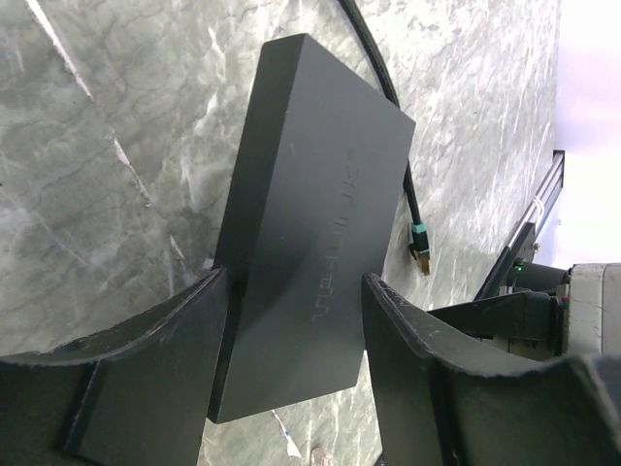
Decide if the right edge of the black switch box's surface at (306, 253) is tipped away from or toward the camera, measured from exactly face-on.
Away.
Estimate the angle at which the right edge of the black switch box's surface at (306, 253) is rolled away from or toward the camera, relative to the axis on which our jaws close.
Away by 45 deg.
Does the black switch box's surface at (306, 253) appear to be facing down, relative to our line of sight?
Yes.
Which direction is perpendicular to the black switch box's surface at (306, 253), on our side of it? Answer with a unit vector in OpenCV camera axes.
[0.70, 0.18, -0.69]
